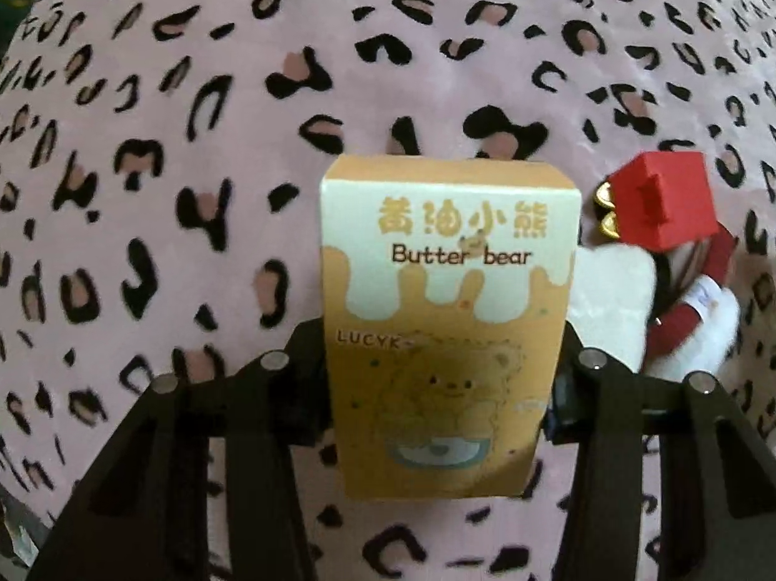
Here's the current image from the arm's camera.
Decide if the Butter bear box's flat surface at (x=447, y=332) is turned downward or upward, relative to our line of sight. Down.
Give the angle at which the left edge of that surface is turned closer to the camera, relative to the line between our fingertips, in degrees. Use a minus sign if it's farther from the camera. 1
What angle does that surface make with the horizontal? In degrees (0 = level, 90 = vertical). 26 degrees.
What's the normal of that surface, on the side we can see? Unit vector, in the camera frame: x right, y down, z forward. x=-0.09, y=0.35, z=-0.93
